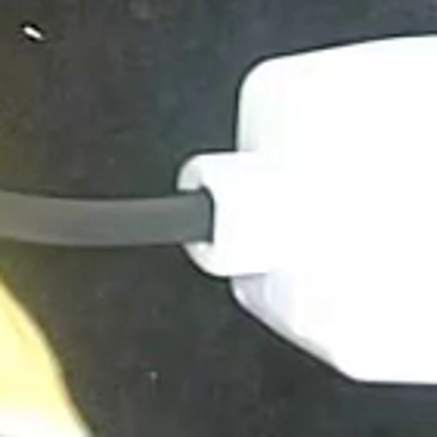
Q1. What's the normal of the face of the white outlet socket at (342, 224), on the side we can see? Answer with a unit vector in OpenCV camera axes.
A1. x=-0.01, y=0.05, z=-1.00

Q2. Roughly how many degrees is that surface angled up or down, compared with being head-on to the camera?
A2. 3° down

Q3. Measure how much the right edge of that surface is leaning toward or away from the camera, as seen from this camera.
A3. 3° away from the camera

